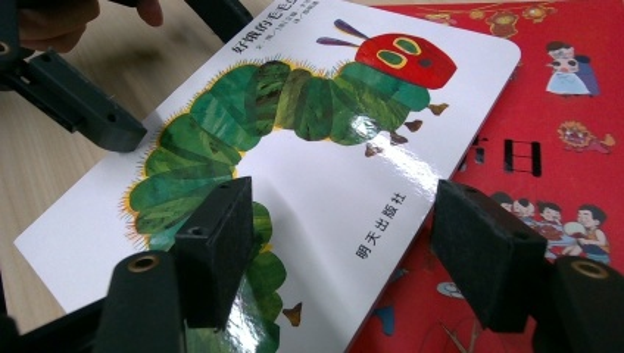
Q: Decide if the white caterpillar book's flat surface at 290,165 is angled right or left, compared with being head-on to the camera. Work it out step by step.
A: Normal (right, down, forward): x=-0.17, y=-0.46, z=-0.87
Result: left
